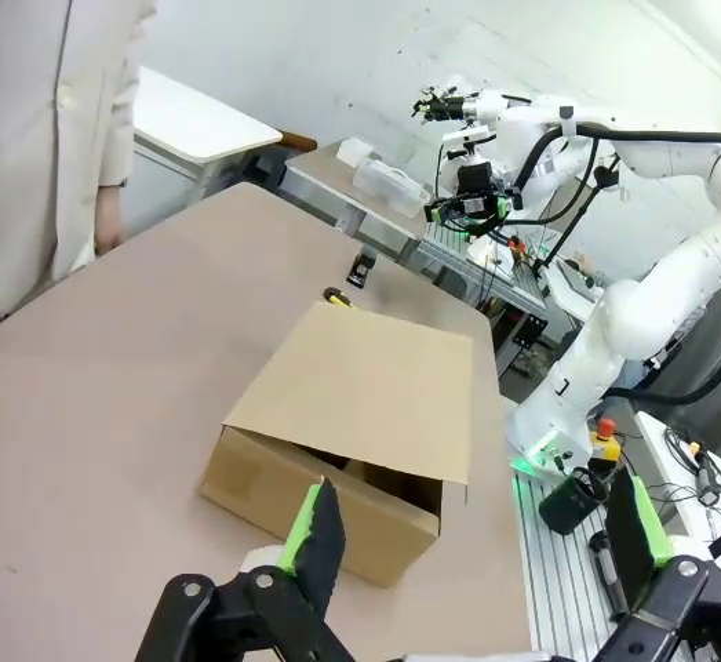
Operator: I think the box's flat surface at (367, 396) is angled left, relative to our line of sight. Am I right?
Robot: nope
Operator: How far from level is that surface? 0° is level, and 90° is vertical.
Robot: 21°
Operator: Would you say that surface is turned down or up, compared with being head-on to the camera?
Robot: up
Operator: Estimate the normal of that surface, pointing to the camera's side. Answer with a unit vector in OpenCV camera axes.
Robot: x=0.11, y=-0.89, z=-0.45
